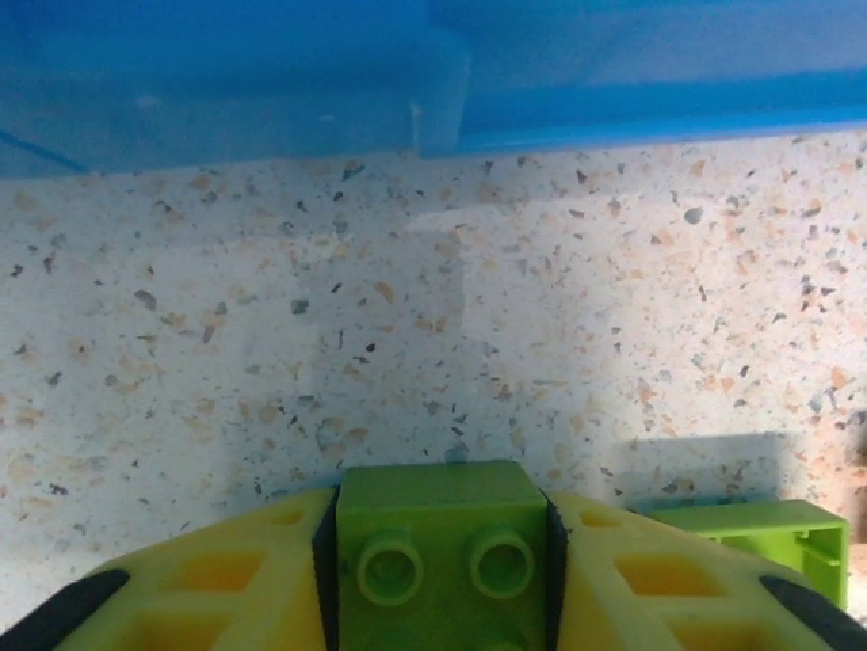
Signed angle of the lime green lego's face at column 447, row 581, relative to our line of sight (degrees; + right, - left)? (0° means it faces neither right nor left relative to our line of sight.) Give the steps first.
Normal (right, down, forward): [0.07, 0.01, -1.00]
Result: 6
